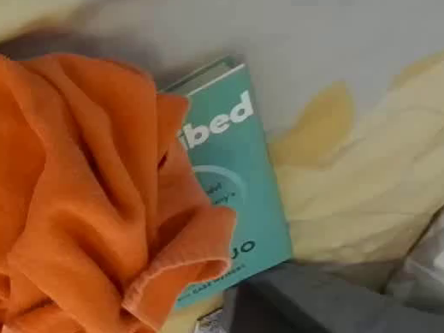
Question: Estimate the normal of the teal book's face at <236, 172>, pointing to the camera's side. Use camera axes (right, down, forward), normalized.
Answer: [0.51, 0.49, -0.71]

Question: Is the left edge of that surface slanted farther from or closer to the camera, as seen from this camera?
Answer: Closer to the camera

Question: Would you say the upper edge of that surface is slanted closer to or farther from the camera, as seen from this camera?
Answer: Closer to the camera

